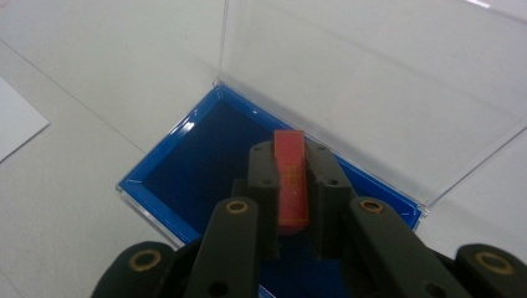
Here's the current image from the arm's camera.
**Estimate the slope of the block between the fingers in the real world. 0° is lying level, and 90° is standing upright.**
1 deg

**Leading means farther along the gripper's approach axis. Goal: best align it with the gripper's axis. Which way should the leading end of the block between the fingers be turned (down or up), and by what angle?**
turn it down by 48 deg

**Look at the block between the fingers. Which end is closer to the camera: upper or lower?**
lower

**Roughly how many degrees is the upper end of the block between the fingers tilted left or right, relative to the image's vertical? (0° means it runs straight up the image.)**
left by 2 deg

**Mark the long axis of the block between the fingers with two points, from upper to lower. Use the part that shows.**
x=290, y=129 and x=294, y=234

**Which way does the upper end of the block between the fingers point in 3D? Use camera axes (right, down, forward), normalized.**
[0.01, -0.91, 0.40]

